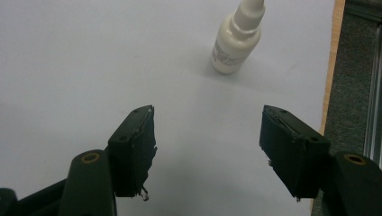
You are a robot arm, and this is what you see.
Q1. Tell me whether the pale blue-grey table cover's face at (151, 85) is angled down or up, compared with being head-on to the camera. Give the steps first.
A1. Normal (right, down, forward): [0.05, -0.19, -0.98]
Result: Up

